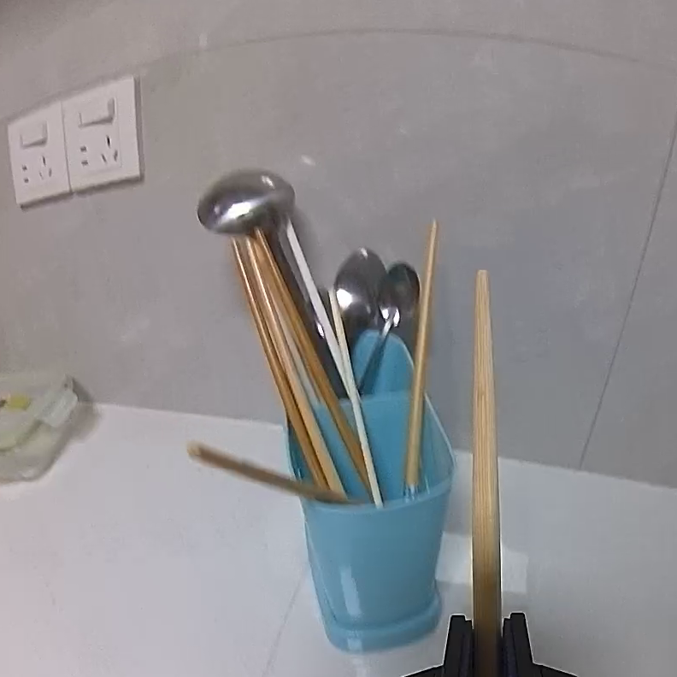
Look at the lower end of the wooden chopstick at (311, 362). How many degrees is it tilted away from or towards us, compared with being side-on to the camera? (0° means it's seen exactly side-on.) towards by 3 deg
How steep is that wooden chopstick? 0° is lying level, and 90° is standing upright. 52 deg
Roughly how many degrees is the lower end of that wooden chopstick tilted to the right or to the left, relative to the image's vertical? right by 25 deg
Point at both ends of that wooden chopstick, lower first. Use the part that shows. (372, 489) and (256, 234)
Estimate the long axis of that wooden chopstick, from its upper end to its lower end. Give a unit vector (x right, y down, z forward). x=0.42, y=0.91, z=-0.06
